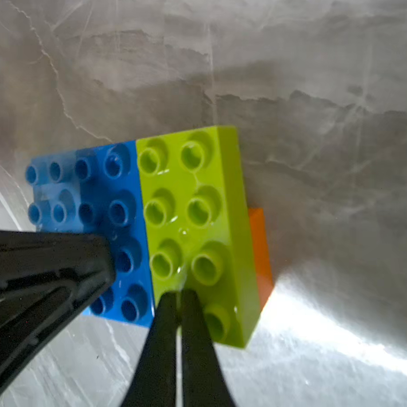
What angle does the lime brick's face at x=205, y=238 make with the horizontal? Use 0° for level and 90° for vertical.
4°.
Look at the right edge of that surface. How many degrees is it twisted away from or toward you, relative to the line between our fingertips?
Toward by 27°.
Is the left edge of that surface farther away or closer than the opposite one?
Farther away.
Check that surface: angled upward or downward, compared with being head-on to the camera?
Down.
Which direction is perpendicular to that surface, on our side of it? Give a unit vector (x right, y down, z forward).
[-0.38, 0.17, -0.91]
